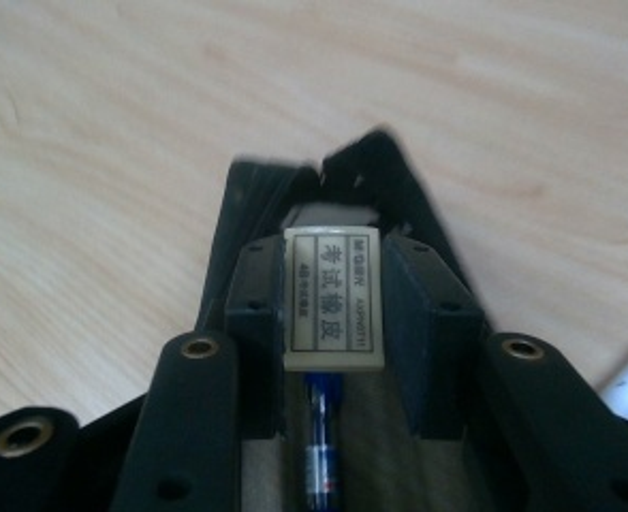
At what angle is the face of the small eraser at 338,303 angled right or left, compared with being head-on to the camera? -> Right by 7°.
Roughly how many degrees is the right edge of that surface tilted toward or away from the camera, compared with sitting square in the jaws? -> Away by 1°.
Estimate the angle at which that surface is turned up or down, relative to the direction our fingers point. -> Up by 42°.
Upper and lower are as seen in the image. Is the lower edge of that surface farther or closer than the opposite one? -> Closer.
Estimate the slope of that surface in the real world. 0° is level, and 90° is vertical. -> 12°.
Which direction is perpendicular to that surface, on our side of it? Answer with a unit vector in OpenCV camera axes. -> (0.07, -0.40, -0.91)
